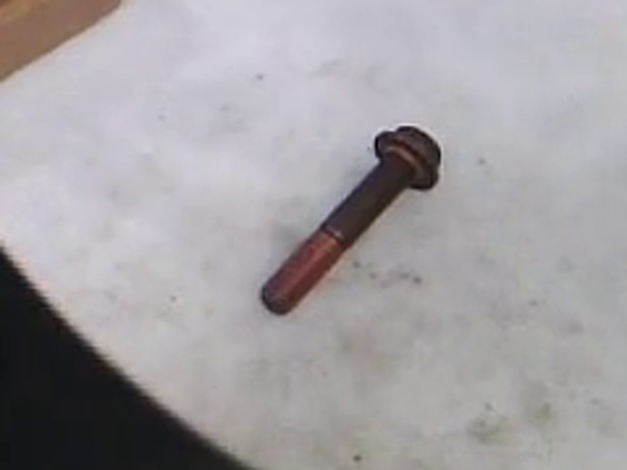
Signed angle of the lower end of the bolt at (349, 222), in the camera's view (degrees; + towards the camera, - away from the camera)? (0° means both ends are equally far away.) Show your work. Ends: lower (268, 308); upper (430, 137)
Axis, upper to lower (right, down, forward): [-0.60, 0.64, -0.48]
Result: 30
